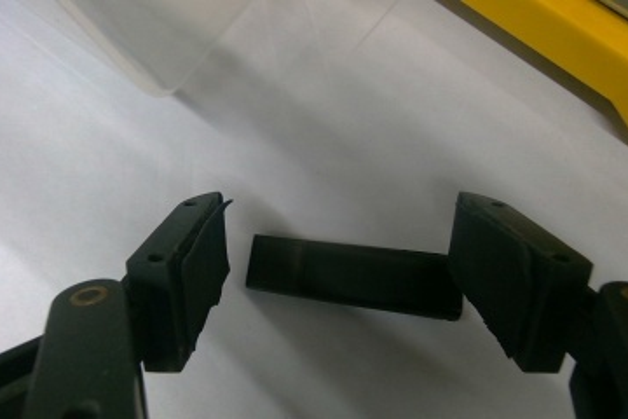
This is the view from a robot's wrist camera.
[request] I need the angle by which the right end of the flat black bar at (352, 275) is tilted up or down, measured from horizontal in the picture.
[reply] 6° down
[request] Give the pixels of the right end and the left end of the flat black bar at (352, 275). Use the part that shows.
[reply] (463, 288) and (248, 263)
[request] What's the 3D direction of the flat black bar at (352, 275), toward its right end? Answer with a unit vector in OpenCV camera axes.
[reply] (0.99, 0.10, -0.07)
